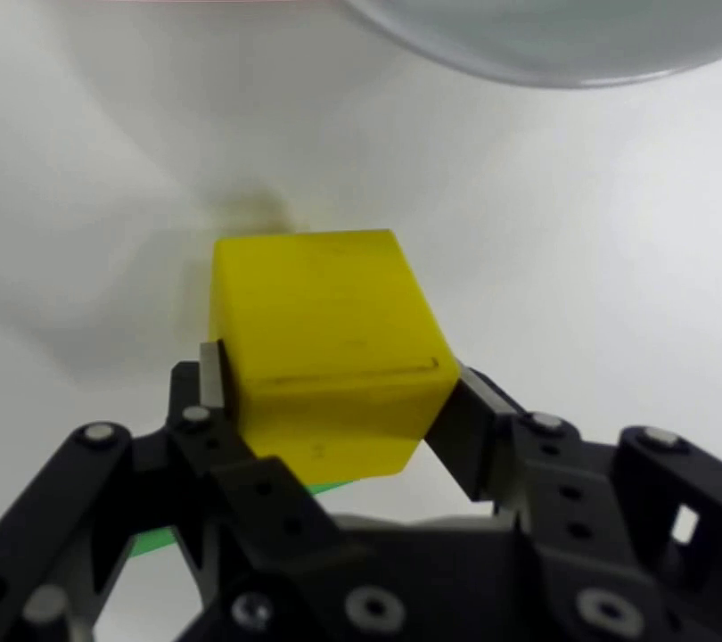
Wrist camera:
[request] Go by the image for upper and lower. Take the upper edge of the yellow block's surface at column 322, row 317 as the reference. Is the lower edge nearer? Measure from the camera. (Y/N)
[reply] Y
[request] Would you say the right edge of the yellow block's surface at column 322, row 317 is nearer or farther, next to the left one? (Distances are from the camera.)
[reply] farther
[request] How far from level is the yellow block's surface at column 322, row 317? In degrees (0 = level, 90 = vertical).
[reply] 67°
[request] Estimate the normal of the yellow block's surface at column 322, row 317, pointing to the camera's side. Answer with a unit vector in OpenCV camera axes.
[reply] (0.19, -0.67, -0.71)
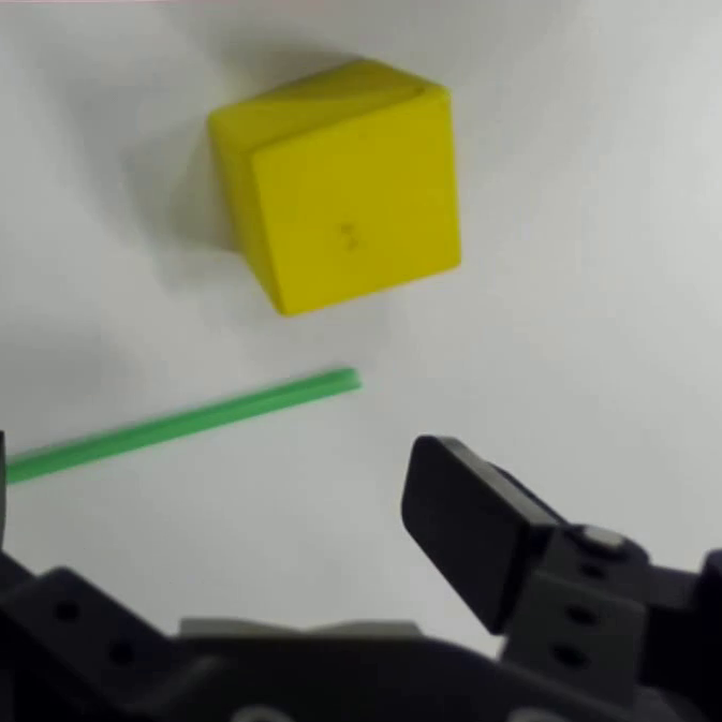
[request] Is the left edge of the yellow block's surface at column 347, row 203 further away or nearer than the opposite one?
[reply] nearer
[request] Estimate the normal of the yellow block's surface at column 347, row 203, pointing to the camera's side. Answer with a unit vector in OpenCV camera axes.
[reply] (0.34, 0.44, -0.83)
